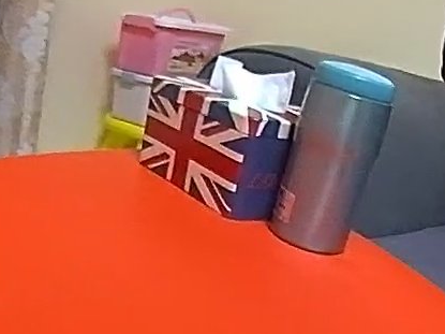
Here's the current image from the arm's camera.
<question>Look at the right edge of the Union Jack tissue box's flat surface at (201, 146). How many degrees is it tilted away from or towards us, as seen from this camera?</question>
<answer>55° towards.</answer>
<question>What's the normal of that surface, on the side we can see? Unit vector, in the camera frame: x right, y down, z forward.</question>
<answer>x=-0.80, y=0.00, z=-0.59</answer>
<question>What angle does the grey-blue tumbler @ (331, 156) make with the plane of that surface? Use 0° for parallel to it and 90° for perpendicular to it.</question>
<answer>1°.</answer>
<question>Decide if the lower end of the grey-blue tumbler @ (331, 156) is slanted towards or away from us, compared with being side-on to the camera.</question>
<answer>Away.</answer>
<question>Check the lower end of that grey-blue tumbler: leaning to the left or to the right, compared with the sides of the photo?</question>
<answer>Left.</answer>
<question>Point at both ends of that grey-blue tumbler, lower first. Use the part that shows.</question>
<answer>(303, 248) and (358, 66)</answer>
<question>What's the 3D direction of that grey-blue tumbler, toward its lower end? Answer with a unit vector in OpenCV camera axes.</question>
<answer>x=-0.20, y=0.94, z=0.26</answer>
